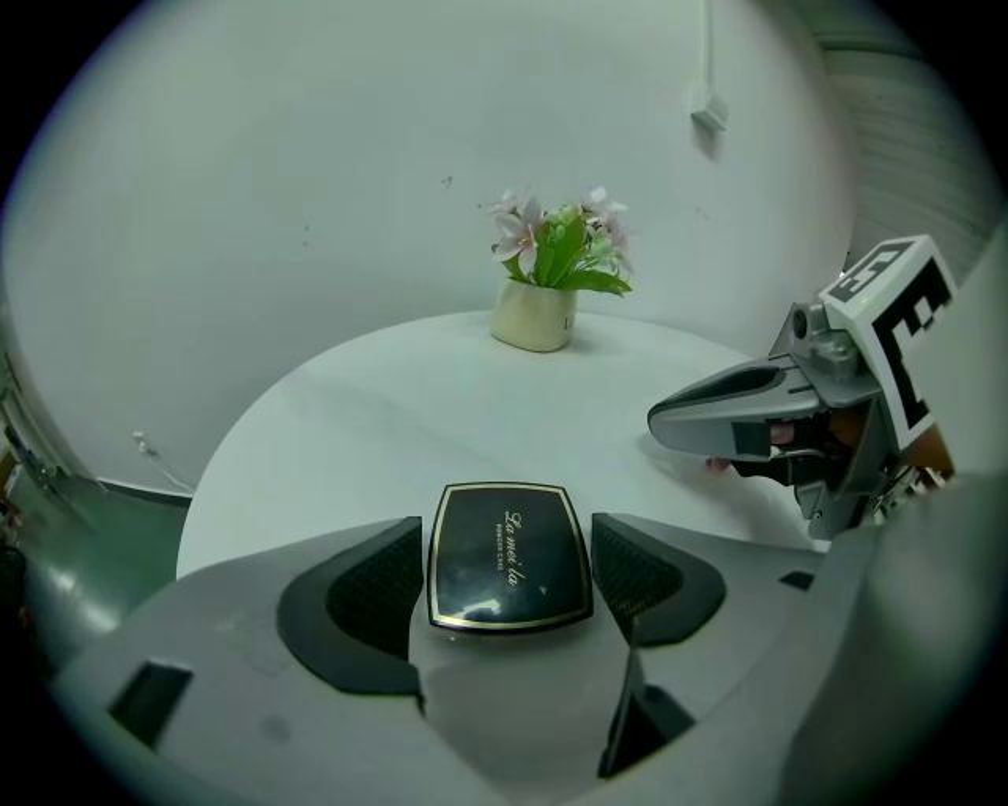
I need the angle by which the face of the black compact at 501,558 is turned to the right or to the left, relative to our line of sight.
to the right by 5°

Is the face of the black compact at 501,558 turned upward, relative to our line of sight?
yep

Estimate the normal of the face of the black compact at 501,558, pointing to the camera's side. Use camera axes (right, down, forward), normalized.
[0.09, -0.70, -0.71]

